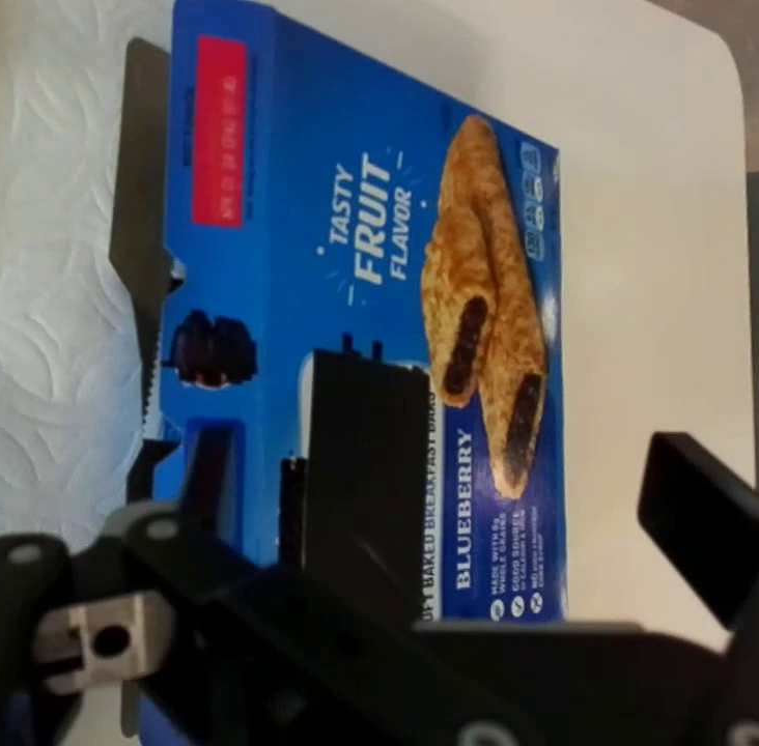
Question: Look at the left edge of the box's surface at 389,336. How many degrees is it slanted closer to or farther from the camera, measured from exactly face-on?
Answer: 46 degrees closer to the camera

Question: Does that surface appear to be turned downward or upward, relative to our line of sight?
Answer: upward

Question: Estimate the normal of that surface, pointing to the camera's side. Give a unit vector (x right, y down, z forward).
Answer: [0.70, -0.09, -0.71]

